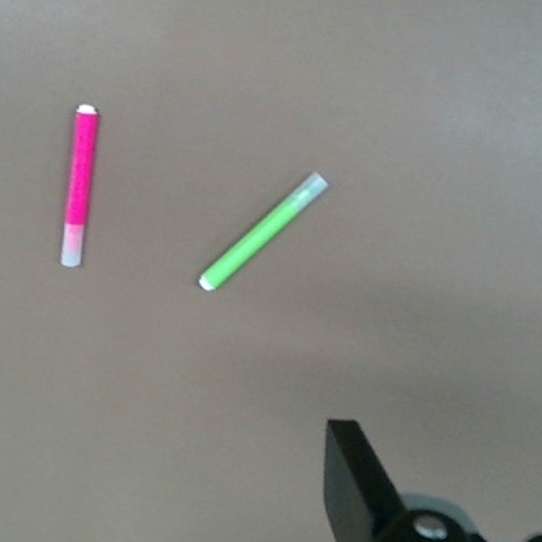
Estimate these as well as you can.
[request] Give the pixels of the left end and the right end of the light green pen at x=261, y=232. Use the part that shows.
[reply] x=202, y=287 and x=322, y=177
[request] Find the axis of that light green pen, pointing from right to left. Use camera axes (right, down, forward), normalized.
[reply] x=-0.73, y=0.67, z=0.10
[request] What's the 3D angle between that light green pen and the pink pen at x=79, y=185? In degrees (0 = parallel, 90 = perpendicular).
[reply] 38°
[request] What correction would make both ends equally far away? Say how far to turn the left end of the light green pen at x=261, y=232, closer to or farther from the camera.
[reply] turn it closer to the camera by 4°
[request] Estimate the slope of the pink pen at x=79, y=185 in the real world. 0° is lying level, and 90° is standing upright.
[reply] 1°
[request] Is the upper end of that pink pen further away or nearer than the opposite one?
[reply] nearer
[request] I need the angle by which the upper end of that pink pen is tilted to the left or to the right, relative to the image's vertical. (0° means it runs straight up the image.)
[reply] right by 7°
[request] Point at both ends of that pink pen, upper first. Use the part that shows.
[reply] x=89, y=104 and x=70, y=266
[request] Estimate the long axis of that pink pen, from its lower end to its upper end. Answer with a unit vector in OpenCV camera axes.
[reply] x=0.17, y=-0.95, z=-0.26
